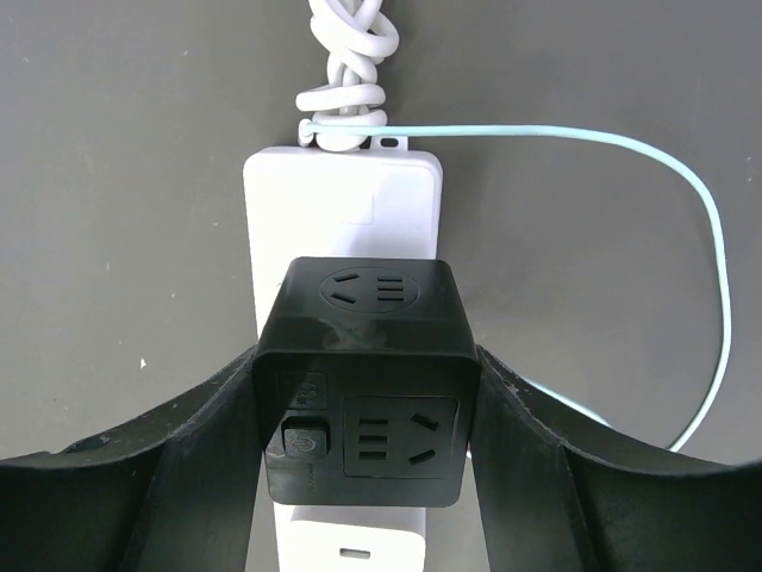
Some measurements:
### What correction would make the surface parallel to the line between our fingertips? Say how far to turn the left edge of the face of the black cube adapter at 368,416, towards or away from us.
0°

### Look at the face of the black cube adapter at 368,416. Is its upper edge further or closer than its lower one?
Closer

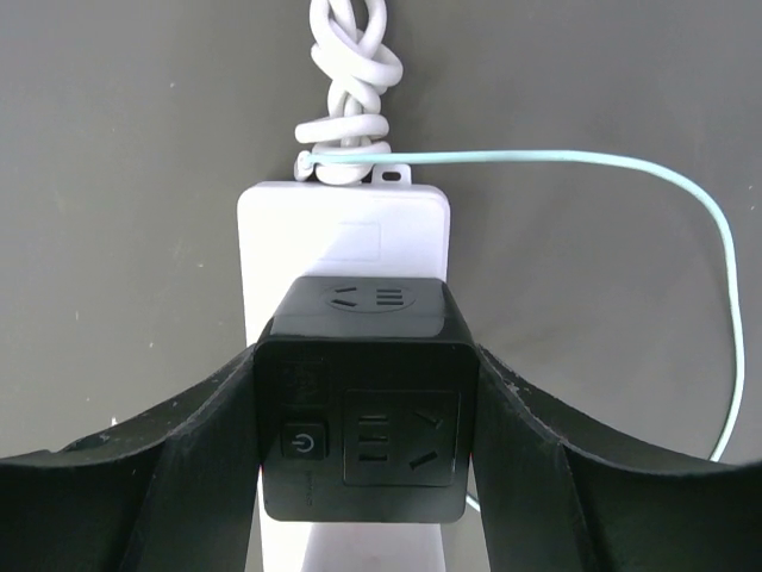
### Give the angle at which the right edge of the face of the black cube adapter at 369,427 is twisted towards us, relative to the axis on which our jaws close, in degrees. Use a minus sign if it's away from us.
0

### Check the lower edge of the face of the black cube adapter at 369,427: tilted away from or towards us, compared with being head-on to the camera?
Away from us

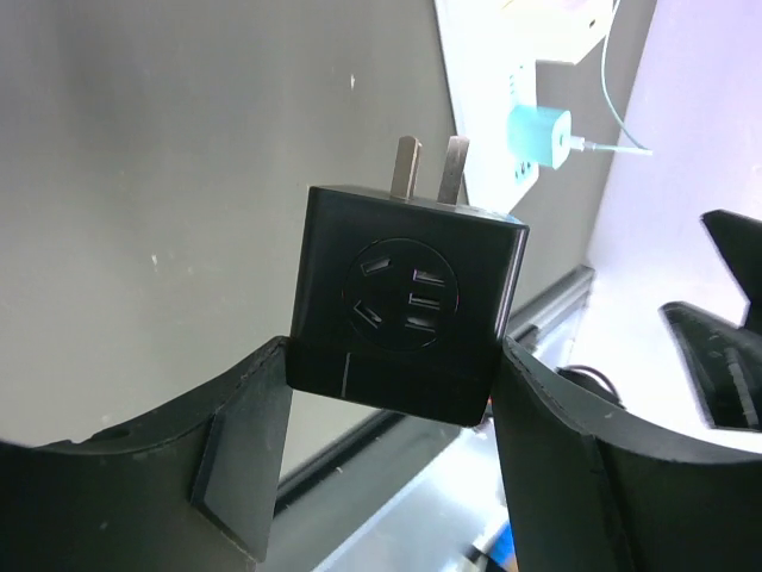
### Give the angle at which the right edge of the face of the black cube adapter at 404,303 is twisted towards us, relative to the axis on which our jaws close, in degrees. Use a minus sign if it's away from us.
5

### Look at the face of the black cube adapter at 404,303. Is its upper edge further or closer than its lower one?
Closer

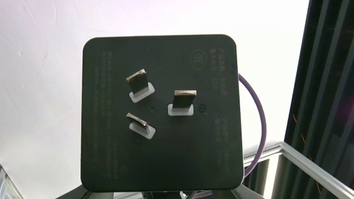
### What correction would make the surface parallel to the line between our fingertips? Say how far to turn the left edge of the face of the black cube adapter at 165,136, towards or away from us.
Turn it 2° away from us

